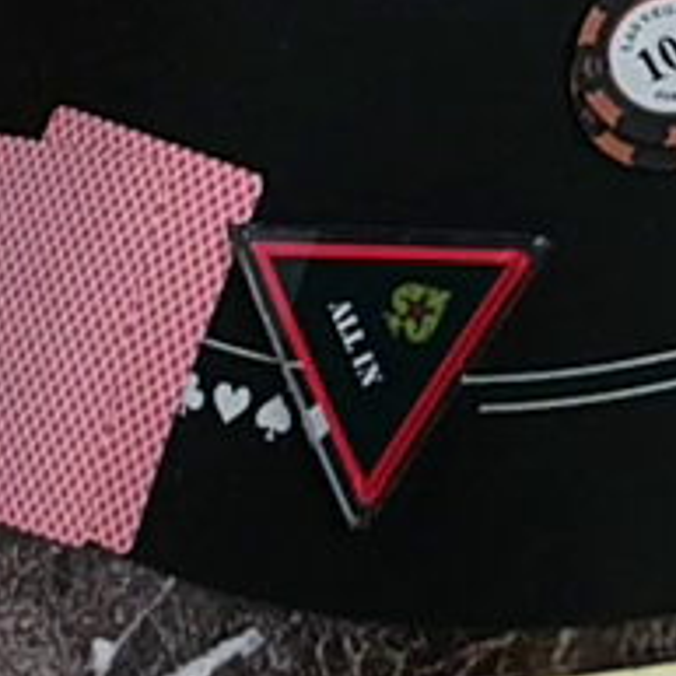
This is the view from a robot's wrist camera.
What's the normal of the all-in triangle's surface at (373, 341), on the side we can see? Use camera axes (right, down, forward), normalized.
x=-0.35, y=-0.16, z=-0.92
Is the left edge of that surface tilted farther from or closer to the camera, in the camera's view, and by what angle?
19 deg farther from the camera
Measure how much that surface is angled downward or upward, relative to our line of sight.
9 deg upward
